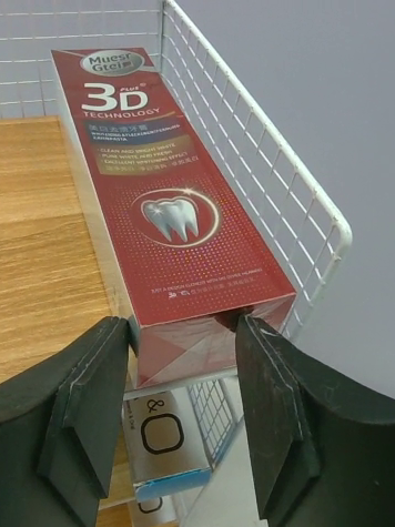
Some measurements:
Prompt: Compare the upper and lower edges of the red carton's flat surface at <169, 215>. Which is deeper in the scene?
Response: Upper.

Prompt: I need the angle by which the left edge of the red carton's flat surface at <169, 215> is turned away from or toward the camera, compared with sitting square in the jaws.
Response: 5° toward.

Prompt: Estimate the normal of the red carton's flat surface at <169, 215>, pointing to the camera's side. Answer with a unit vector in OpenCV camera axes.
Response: [0.12, -0.68, -0.72]

